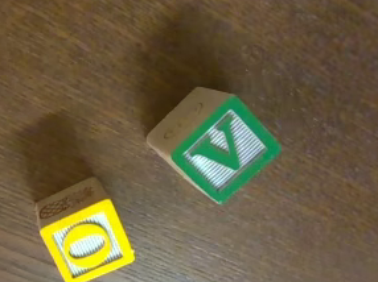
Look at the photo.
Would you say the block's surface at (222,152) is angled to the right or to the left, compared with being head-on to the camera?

right

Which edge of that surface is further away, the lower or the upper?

lower

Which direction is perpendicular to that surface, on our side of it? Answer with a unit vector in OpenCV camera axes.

(0.35, 0.21, -0.91)

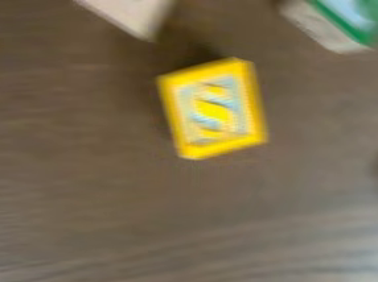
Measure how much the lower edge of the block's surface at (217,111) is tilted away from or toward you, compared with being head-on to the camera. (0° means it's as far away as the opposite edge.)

2 degrees away

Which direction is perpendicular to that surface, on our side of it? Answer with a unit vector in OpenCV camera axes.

(0.04, 0.10, -0.99)

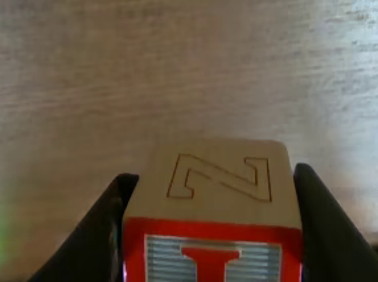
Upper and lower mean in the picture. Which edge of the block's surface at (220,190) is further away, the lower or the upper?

upper

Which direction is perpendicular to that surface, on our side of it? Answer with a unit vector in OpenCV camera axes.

(-0.02, -0.83, -0.55)

